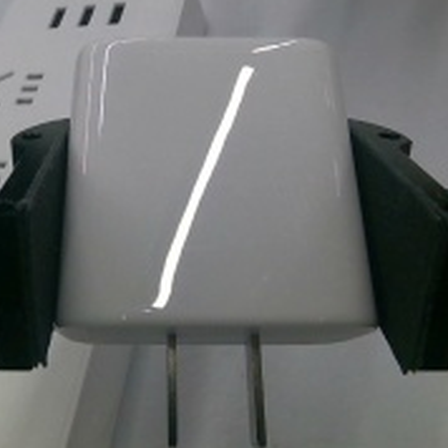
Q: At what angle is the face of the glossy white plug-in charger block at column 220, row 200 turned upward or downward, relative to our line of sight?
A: 20 deg upward
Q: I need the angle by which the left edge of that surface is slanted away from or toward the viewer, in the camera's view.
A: 7 deg toward the viewer
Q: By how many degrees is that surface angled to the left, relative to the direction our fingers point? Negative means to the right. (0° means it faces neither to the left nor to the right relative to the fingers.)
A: 0
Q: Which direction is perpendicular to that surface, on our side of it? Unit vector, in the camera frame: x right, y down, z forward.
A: [0.12, -0.30, -0.95]
